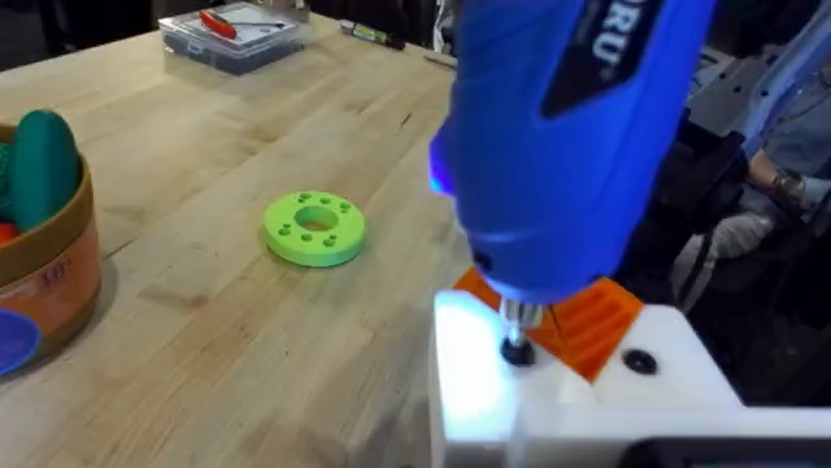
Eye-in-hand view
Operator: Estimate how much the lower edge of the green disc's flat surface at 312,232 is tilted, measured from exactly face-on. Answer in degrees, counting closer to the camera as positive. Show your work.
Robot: Normal (right, down, forward): x=0.21, y=-0.76, z=-0.62
Result: 50
